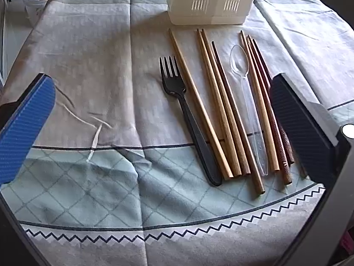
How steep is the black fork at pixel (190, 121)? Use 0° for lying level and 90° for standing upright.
1 degree
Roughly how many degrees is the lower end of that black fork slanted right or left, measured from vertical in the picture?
Right by 24 degrees
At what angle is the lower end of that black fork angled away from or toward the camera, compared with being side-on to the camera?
Toward by 30 degrees
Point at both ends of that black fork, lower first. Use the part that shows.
(219, 185) and (163, 57)
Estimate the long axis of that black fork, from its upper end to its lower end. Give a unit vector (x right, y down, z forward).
x=0.32, y=0.84, z=-0.44
